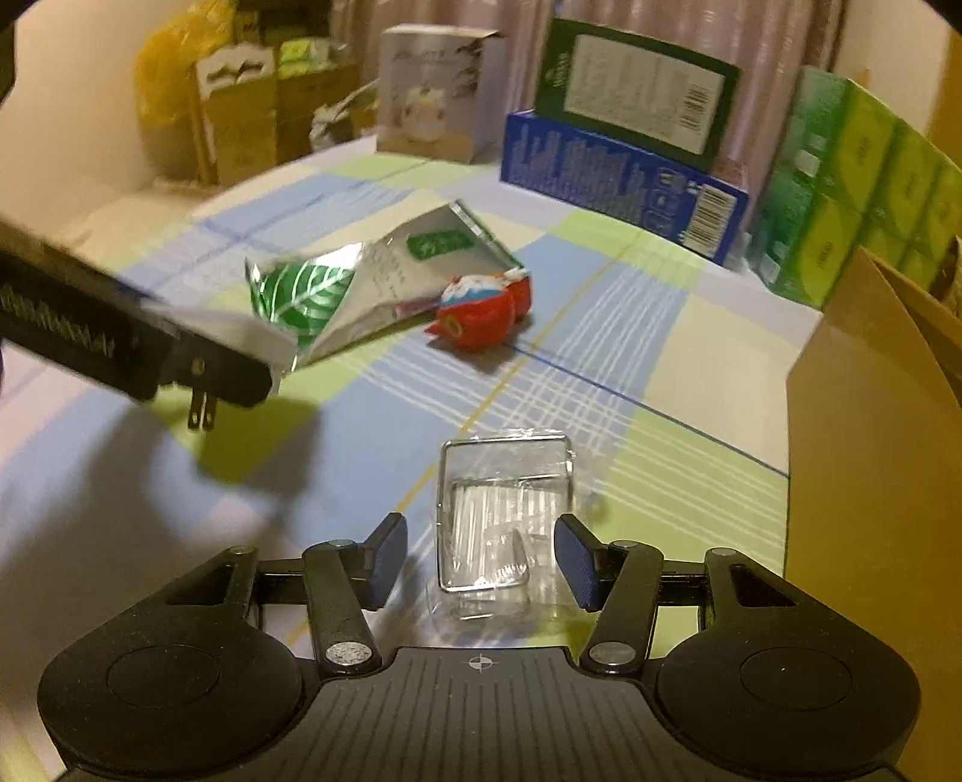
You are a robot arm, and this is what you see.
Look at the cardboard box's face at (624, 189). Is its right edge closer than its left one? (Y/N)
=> Y
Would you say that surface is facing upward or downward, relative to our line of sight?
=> Down.
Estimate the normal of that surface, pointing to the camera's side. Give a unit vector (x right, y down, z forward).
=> [-0.49, 0.56, -0.67]
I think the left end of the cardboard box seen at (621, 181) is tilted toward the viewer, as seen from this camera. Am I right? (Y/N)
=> N
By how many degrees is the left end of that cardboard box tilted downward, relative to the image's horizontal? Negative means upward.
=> -20
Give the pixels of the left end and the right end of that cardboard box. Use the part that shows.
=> (499, 146) and (738, 230)
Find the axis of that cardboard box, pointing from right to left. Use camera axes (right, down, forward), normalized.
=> [-0.86, -0.42, 0.28]
